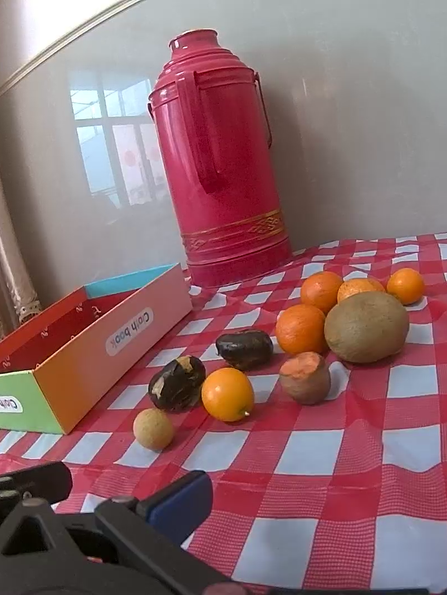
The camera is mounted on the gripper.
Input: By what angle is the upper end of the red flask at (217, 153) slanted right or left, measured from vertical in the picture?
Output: left by 12 degrees
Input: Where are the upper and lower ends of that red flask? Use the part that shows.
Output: (195, 29) and (245, 278)
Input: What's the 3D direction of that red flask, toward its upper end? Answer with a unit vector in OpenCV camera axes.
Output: [-0.27, -0.91, -0.30]
